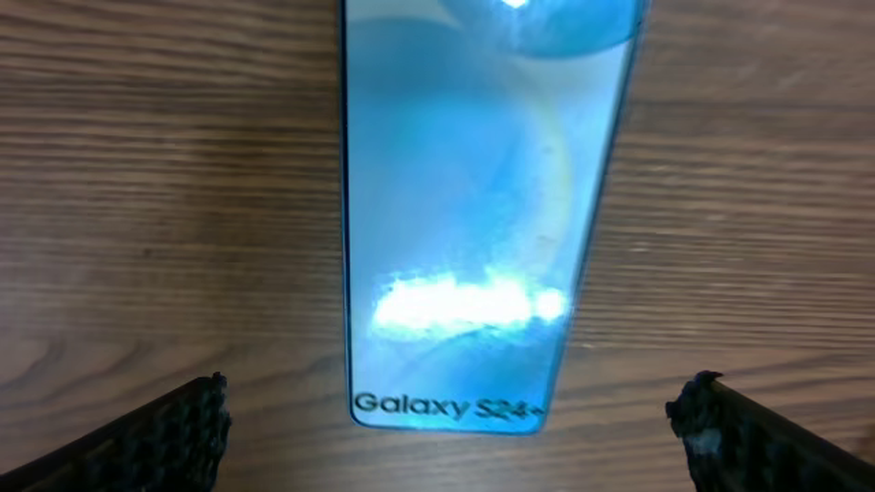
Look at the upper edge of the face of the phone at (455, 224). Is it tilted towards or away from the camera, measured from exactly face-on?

Towards

